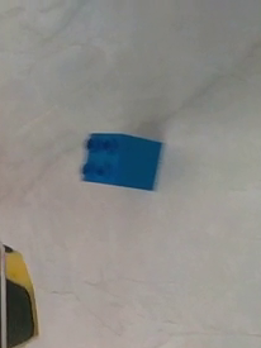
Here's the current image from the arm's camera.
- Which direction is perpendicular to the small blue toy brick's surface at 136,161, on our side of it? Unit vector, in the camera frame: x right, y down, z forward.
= x=0.69, y=0.11, z=-0.71
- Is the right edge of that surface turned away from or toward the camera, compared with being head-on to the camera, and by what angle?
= 45° away
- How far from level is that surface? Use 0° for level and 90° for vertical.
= 90°
